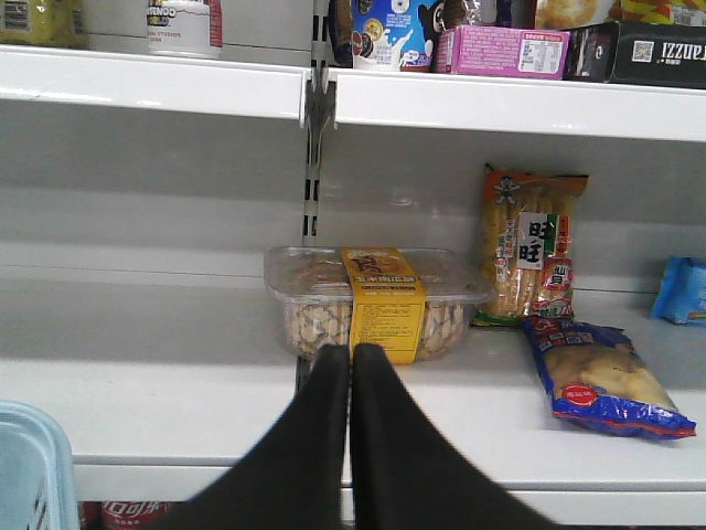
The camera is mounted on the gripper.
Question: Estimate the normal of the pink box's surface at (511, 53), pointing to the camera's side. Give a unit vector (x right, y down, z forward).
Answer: (0.07, 0.35, -0.93)

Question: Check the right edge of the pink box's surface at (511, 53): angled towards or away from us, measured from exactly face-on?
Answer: Away.

